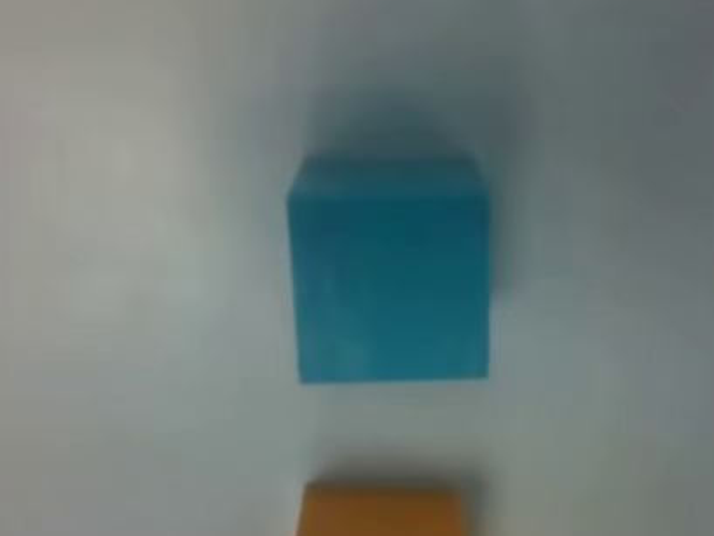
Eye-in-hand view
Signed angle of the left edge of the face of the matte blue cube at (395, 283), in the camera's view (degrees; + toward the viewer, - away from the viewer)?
2
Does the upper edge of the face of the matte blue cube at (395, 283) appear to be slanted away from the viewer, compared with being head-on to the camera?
no
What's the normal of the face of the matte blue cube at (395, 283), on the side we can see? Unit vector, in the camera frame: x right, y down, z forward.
x=0.01, y=0.26, z=-0.97
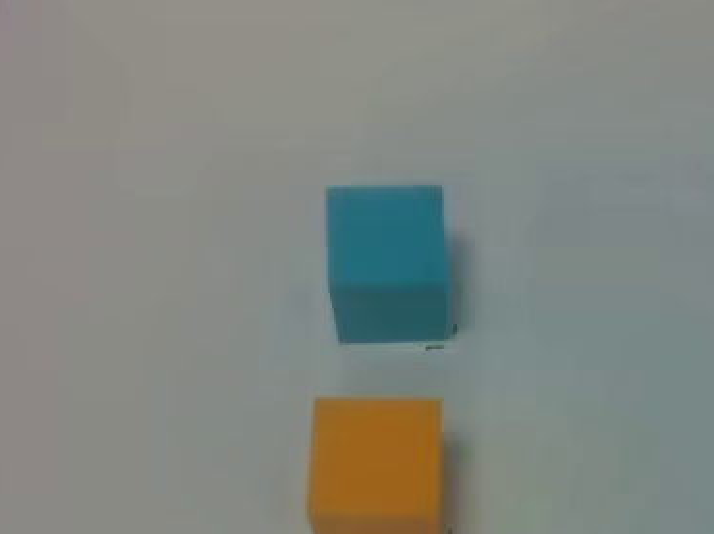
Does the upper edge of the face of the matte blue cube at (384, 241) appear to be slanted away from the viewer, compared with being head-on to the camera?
yes
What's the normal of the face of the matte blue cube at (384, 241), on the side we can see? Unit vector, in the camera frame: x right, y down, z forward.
x=-0.04, y=-0.57, z=-0.82
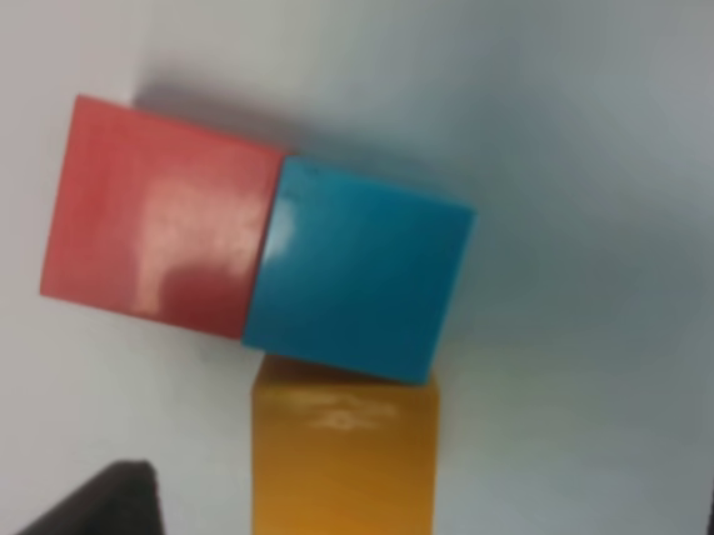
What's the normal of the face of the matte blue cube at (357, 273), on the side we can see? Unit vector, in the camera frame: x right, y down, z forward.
x=0.03, y=0.13, z=-0.99
